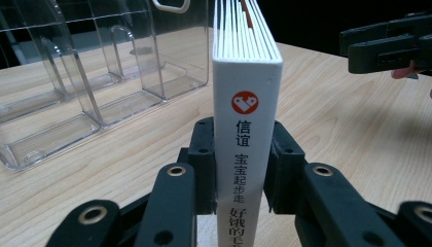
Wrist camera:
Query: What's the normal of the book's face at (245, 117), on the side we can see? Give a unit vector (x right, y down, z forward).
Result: (-0.04, 0.56, -0.83)
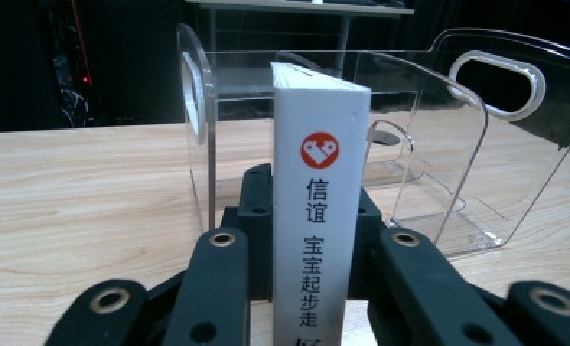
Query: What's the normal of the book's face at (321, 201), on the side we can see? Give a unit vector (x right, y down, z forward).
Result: (0.01, 0.37, -0.93)
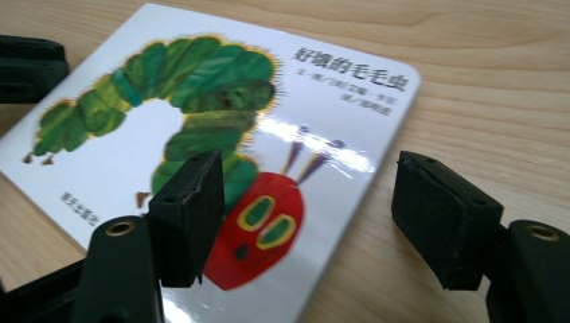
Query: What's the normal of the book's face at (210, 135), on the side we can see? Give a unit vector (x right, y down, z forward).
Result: (-0.21, -0.44, -0.87)
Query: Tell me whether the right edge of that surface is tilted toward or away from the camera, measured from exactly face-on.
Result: Toward the camera.
